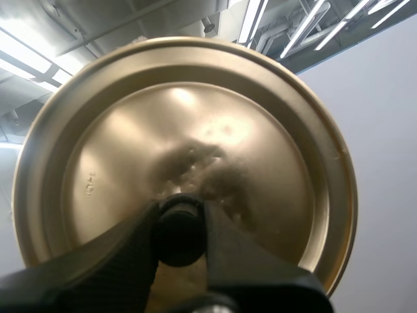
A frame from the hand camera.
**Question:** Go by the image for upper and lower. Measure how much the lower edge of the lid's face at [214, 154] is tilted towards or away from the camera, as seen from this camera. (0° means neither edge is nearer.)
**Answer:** Away from the camera by 3°.

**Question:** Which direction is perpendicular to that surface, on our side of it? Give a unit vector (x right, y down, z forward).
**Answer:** [-0.01, 0.07, -1.00]

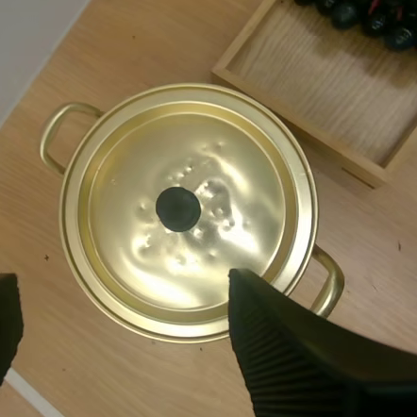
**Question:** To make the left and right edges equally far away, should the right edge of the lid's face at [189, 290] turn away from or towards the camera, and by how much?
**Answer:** Turn it away from the camera by 7°.

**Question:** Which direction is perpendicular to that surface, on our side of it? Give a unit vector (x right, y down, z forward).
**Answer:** [-0.07, -0.05, -1.00]

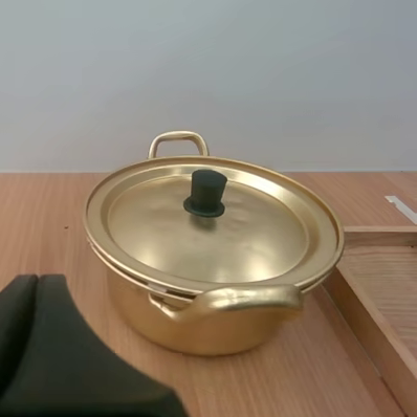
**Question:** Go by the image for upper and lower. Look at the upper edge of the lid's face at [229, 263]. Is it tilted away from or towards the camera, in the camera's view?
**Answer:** Away from the camera.

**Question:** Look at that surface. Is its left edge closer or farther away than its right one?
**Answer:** Closer.

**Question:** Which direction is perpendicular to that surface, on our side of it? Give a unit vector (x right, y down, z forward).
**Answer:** [0.10, -0.84, -0.53]

